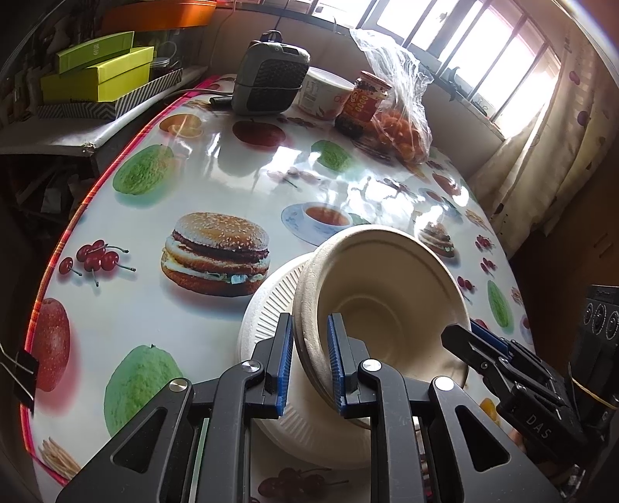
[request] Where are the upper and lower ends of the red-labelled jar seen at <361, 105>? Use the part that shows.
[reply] <377, 76> and <345, 135>
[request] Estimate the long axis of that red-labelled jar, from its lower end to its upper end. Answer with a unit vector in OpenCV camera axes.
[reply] [0.35, -0.56, -0.75]
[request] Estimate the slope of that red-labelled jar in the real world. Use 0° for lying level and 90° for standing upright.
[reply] 88 deg
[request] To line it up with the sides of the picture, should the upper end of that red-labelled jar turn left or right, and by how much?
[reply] turn it left by 29 deg
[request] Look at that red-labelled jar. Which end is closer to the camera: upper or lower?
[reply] upper
